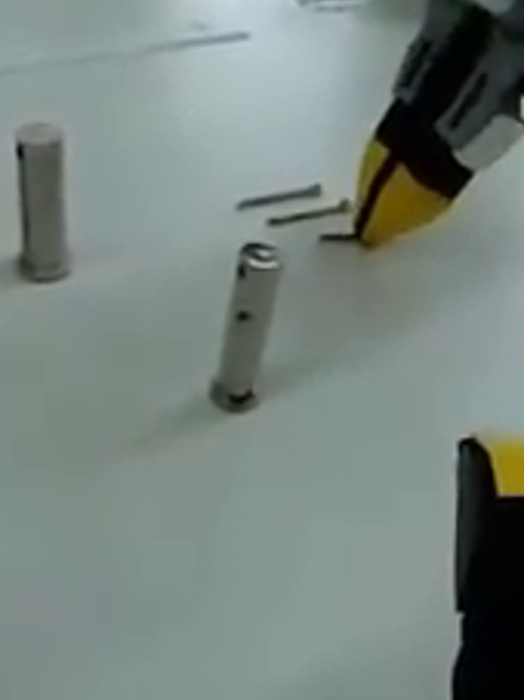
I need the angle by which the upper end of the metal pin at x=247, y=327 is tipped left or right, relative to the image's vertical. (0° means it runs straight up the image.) 12° right.
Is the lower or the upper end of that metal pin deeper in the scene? The lower end.
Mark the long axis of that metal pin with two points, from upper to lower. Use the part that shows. x=264, y=243 and x=227, y=411
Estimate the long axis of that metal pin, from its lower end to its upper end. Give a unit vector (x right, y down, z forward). x=0.17, y=-0.72, z=-0.67
